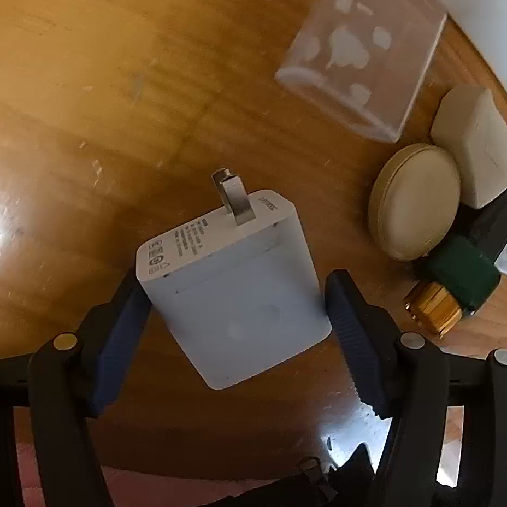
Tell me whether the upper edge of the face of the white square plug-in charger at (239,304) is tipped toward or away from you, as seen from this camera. Toward.
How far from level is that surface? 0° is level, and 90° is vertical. 3 degrees.
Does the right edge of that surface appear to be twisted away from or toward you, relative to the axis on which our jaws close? Away.
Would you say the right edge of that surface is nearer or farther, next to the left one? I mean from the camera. Farther.
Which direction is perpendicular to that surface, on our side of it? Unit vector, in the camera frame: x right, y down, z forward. x=0.25, y=0.42, z=-0.87
